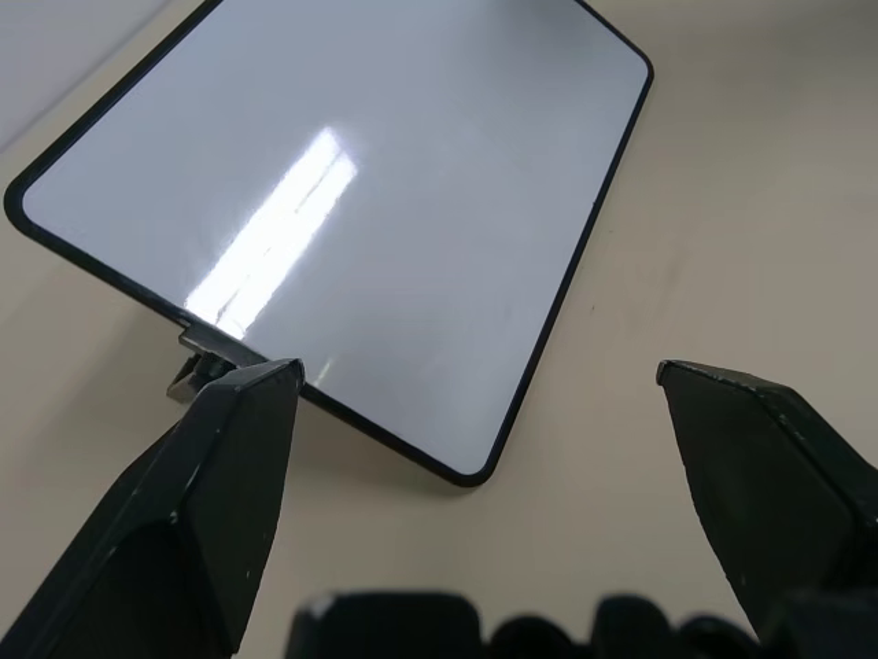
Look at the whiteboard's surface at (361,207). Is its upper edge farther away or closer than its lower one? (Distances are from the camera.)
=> Farther away.
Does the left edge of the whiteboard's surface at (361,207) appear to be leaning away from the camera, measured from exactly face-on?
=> No.
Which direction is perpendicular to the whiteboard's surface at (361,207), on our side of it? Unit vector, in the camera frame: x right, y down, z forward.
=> (0.40, -0.24, -0.89)
